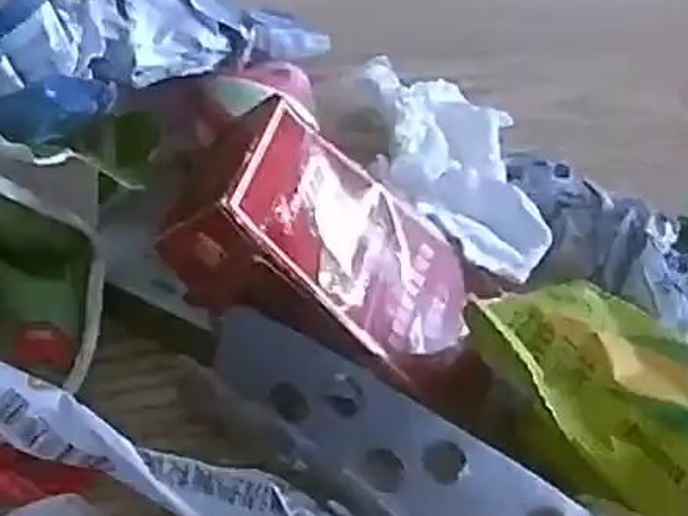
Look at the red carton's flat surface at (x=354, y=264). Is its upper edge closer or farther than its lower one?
farther
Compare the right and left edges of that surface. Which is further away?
right
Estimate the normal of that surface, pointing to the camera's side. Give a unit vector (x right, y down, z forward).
(0.65, -0.49, -0.58)
